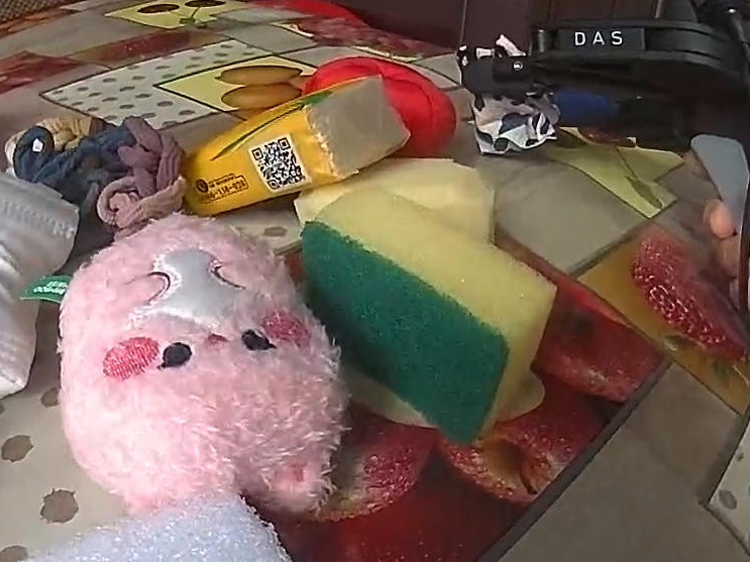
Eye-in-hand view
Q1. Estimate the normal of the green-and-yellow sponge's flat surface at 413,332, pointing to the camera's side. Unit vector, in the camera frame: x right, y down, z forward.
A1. (-0.59, 0.48, -0.65)

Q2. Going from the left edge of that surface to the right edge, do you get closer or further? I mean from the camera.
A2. Closer

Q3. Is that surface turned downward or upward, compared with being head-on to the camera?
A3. Downward

